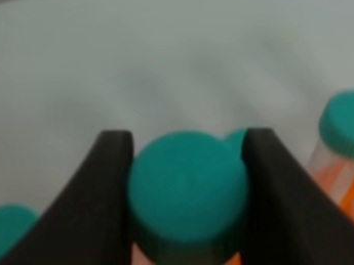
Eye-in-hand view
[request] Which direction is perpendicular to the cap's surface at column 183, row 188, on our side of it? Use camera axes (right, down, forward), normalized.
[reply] [0.02, -0.56, -0.83]
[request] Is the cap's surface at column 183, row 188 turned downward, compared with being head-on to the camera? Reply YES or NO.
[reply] NO
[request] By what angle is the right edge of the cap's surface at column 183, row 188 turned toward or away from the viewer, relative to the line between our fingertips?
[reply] 1° away
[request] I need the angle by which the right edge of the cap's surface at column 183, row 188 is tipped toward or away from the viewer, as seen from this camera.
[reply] 2° away
